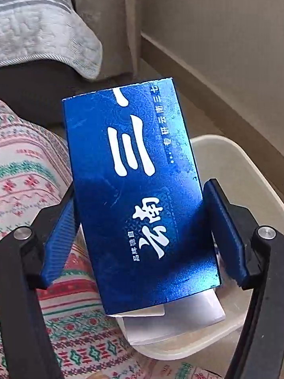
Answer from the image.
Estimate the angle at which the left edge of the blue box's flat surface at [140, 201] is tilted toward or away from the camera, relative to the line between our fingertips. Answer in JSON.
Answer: {"direction": "toward", "degrees": 6}
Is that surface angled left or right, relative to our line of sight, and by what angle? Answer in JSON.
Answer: {"direction": "right", "degrees": 6}
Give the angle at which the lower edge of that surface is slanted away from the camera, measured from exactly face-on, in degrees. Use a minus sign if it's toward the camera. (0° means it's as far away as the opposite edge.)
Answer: -1
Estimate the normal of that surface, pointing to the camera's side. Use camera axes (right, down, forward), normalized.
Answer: (0.10, -0.06, -0.99)
